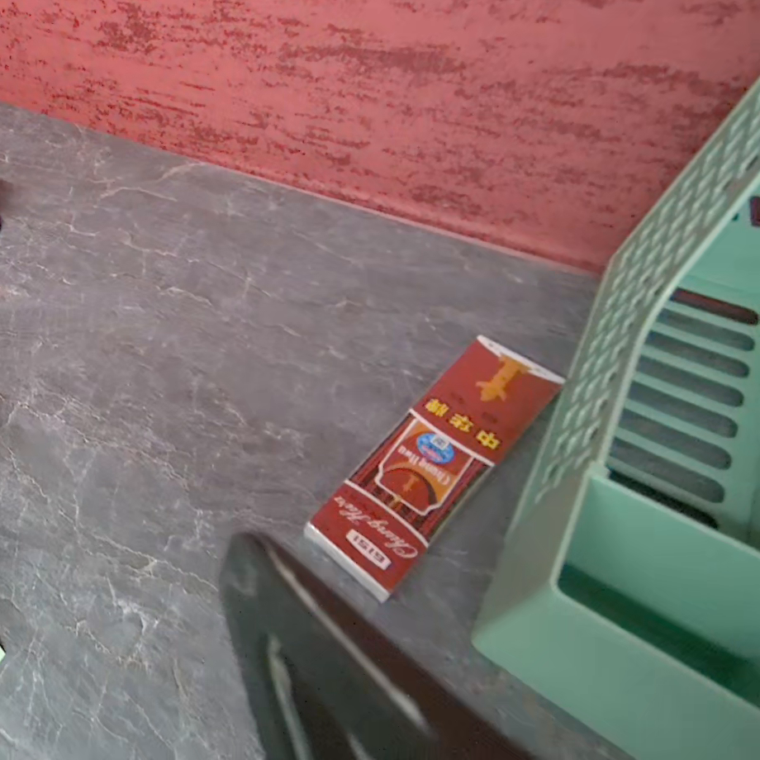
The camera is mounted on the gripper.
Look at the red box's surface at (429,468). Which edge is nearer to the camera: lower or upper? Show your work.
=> Normal (right, down, forward): (0.26, -0.57, -0.78)
Result: lower
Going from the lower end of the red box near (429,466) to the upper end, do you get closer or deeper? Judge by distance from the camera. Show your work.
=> Ends: upper (523,356); lower (343,568)
Axis, lower to upper (right, down, forward): (0.51, -0.61, 0.61)
Result: deeper
